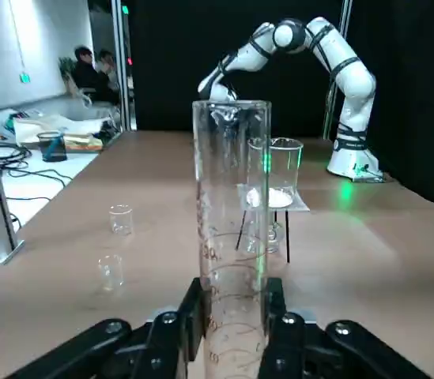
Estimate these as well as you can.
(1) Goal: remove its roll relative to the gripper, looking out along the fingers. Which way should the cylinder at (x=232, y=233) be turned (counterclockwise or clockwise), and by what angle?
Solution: turn it 1 deg clockwise
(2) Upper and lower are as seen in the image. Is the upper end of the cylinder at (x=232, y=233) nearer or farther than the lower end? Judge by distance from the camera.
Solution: nearer
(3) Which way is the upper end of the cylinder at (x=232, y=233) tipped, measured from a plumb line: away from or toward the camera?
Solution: away
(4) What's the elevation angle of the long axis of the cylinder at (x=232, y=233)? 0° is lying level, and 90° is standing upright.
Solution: 79 deg
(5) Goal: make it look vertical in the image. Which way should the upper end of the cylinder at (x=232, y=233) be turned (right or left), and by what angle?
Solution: turn it 3 deg right
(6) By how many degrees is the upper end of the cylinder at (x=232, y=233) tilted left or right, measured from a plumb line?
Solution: 5 deg left
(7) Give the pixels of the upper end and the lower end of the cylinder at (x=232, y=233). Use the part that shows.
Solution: (x=226, y=101) and (x=239, y=378)
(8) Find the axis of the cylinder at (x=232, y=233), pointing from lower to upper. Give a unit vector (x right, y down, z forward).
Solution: [-0.05, -0.98, -0.21]
